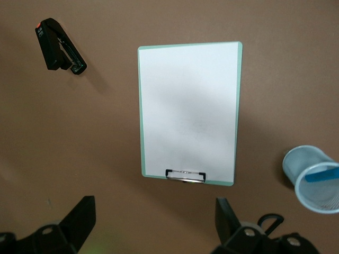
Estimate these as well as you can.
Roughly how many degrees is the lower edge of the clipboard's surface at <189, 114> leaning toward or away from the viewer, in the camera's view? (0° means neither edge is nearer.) 7° away from the viewer
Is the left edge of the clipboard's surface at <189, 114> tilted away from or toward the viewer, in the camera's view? away from the viewer
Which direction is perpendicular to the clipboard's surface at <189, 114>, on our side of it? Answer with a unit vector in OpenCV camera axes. [-0.26, 0.18, -0.95]
